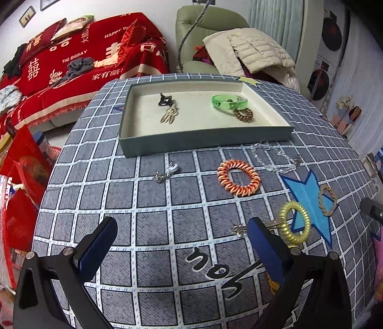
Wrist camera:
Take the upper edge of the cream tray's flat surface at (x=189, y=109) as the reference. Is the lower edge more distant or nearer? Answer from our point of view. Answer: nearer
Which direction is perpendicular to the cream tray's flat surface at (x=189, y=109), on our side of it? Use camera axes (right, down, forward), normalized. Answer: (0.06, -0.64, -0.77)
